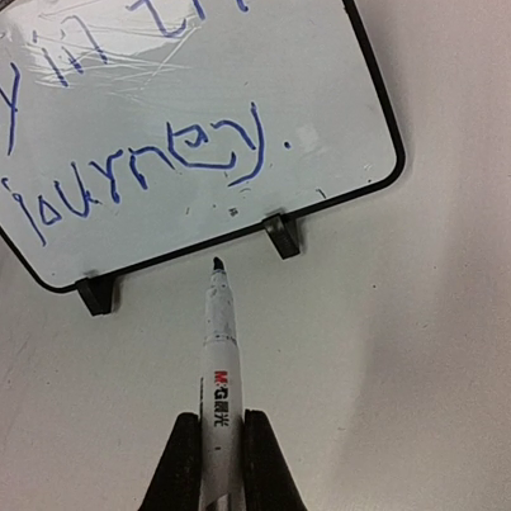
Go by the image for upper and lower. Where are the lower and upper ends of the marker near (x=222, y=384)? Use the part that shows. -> (x=223, y=510) and (x=221, y=258)
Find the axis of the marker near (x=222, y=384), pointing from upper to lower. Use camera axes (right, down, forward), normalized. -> (0.07, 0.60, -0.79)
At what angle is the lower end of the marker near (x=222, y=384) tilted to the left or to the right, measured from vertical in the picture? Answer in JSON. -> {"direction": "right", "degrees": 1}
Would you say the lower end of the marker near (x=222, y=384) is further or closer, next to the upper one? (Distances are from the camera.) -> closer
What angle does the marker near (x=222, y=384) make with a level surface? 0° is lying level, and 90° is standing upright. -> 25°
